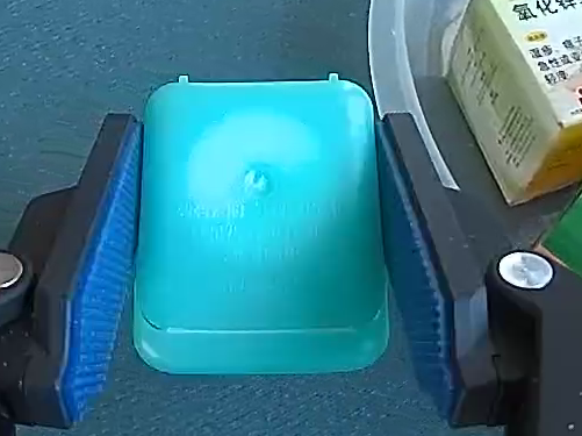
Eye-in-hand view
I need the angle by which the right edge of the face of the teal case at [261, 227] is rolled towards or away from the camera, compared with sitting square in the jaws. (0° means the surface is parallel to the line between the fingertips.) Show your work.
Normal (right, down, forward): x=0.07, y=-0.09, z=-0.99
Line between the fingertips: x=1.00, y=-0.01, z=0.07
Result: 0°.
